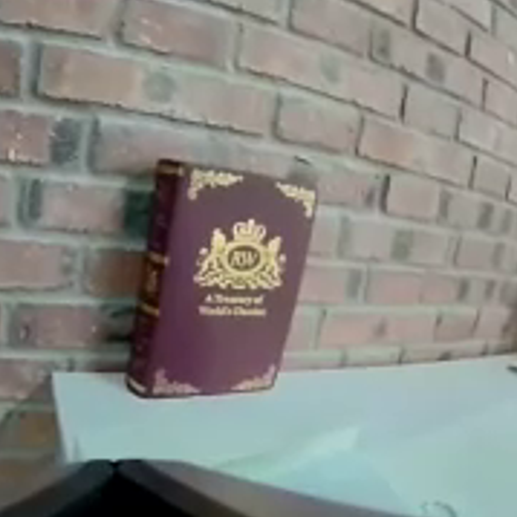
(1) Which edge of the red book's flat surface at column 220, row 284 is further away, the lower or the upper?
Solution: the lower edge
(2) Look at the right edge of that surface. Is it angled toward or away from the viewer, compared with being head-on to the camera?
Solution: away from the viewer
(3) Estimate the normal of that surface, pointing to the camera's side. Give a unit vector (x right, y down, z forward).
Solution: (0.58, 0.23, -0.78)
